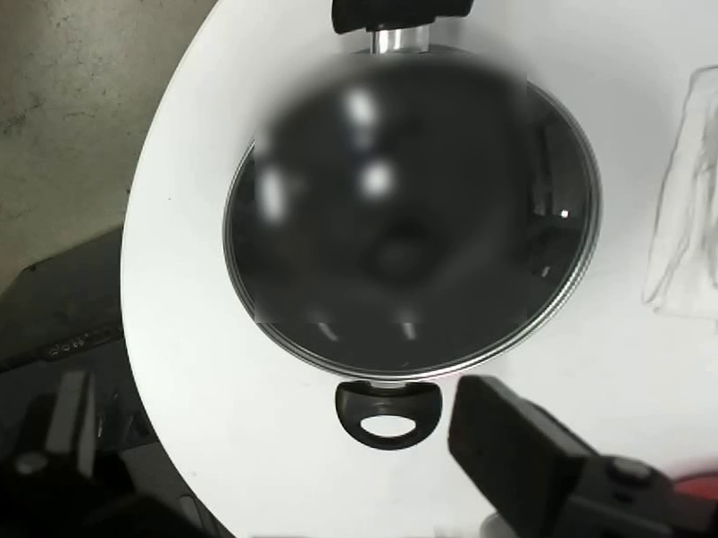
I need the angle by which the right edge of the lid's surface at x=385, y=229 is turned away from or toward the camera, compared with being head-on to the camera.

Away from the camera by 7 degrees.

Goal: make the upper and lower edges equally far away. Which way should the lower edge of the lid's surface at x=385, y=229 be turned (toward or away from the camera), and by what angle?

Turn it toward the camera by 22 degrees.

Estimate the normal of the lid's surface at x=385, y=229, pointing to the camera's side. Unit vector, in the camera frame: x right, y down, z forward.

(0.08, 0.42, -0.90)

